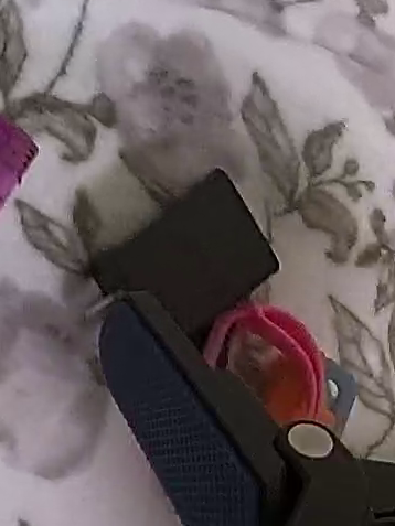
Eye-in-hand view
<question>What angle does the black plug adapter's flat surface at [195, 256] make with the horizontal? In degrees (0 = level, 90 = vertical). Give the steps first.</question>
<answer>Normal (right, down, forward): x=0.43, y=-0.15, z=-0.89
Up: x=0.52, y=-0.20, z=-0.83
Result: 6 degrees.</answer>
